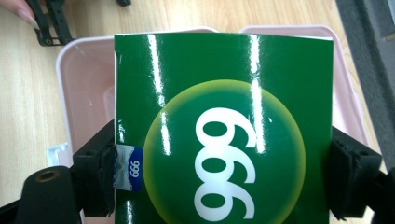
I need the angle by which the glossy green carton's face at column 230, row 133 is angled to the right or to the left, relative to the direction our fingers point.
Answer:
Right by 1°.
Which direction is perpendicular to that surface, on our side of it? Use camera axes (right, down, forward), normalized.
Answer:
x=0.02, y=0.04, z=-1.00
